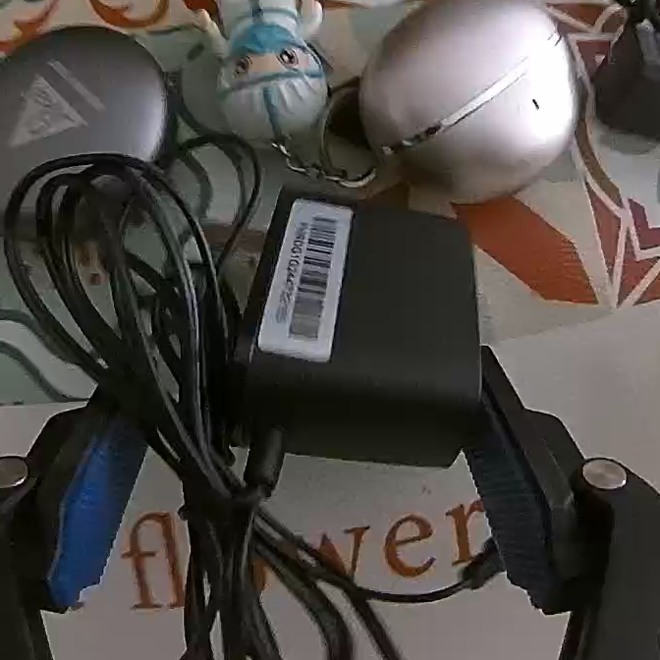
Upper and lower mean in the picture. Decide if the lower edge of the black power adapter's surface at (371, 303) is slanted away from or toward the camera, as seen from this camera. Toward the camera.
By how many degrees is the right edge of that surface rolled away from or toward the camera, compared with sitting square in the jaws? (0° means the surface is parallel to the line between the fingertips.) 5 degrees away from the camera.
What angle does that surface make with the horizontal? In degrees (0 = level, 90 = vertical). 29 degrees.
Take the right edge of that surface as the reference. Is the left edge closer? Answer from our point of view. Yes.
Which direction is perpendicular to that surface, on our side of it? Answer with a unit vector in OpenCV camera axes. (0.14, -0.55, -0.82)
